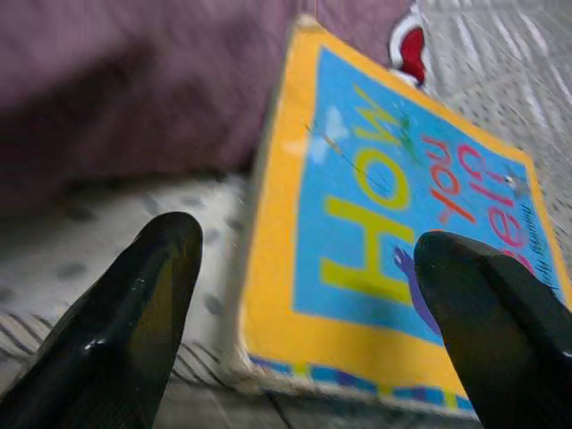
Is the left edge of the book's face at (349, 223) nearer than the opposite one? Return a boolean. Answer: true
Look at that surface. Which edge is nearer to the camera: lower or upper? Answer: the lower edge
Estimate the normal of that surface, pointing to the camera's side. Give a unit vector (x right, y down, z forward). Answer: (0.47, -0.41, -0.78)
